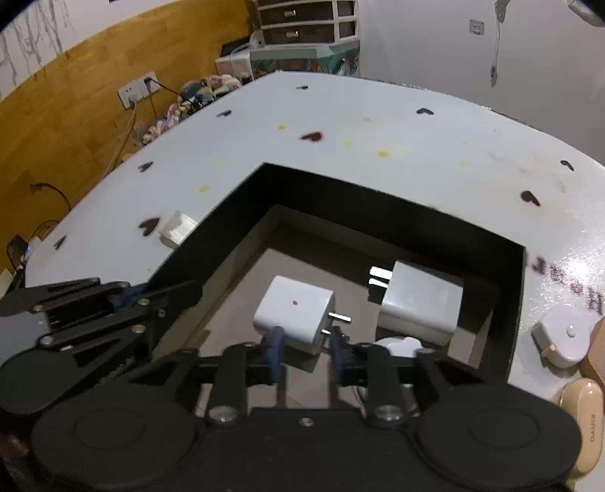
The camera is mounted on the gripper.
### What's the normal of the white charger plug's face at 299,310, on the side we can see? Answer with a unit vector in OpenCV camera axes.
[-0.14, -0.65, -0.75]

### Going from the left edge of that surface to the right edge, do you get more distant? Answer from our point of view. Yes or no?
no

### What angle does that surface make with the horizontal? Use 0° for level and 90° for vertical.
1 deg

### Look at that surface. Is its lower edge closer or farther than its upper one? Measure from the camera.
closer

